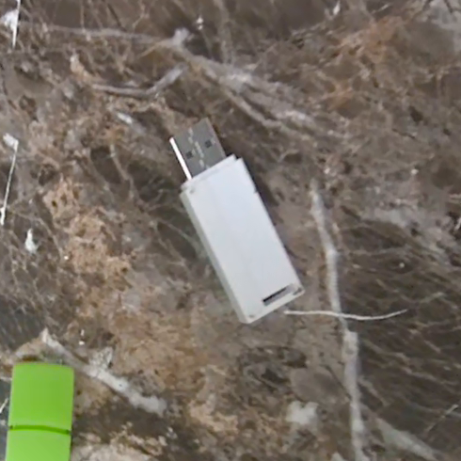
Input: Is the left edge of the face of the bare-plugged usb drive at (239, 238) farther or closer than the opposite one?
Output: closer
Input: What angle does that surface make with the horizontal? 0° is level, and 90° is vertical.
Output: 3 degrees
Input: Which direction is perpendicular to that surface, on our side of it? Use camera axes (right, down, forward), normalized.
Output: [0.26, -0.11, -0.96]
